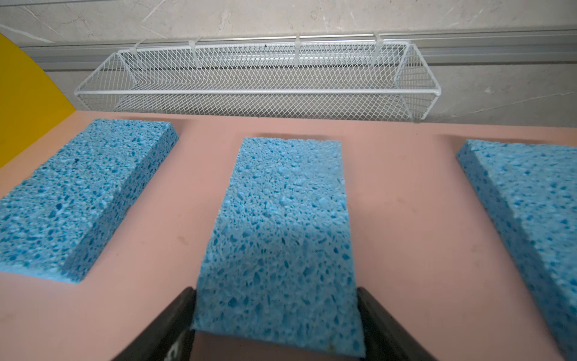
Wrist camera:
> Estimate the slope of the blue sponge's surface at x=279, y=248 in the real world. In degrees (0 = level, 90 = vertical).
1 degree
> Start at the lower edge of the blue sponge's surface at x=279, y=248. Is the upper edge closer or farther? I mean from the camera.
Farther
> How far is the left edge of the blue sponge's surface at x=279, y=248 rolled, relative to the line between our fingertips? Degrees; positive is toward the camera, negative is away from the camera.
-2
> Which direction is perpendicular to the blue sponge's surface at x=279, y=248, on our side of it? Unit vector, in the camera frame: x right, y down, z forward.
(0.01, -0.66, -0.75)
